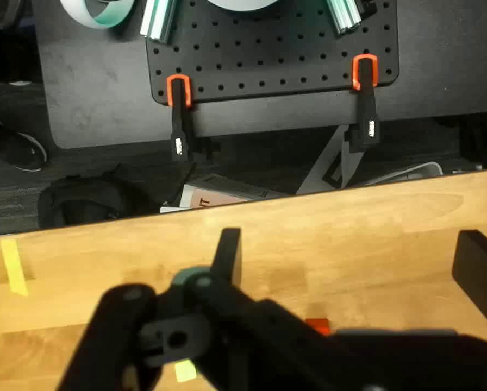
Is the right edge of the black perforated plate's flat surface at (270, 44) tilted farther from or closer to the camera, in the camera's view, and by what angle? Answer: 2° closer
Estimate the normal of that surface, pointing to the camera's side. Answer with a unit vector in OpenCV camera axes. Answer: [-0.10, 0.12, -0.99]
